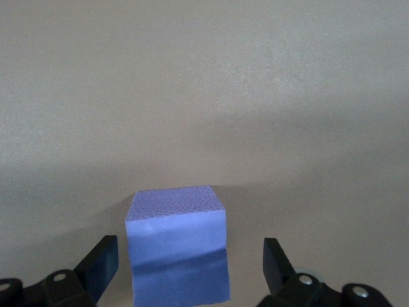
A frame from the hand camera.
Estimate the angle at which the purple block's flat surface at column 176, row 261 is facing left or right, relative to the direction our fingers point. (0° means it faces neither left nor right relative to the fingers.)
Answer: Right by 12 deg.
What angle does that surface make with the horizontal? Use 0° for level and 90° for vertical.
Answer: 3 deg.
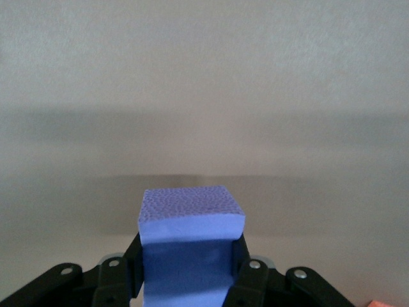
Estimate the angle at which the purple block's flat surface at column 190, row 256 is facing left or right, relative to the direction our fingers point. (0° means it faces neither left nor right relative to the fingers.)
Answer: Right by 10 deg.
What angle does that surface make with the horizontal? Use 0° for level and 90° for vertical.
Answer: 11 deg.
